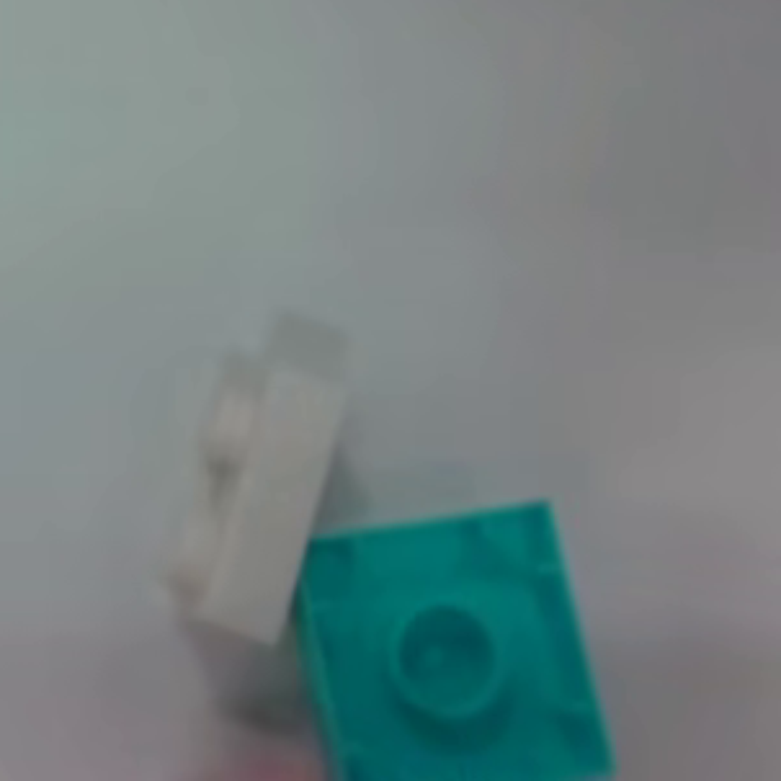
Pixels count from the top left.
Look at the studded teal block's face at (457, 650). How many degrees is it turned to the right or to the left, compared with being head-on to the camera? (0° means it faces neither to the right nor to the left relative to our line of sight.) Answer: 17 deg right
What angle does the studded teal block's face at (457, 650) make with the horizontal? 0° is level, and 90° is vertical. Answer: 1 deg
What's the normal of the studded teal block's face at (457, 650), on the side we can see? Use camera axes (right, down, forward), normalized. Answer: (0.26, -0.11, -0.96)
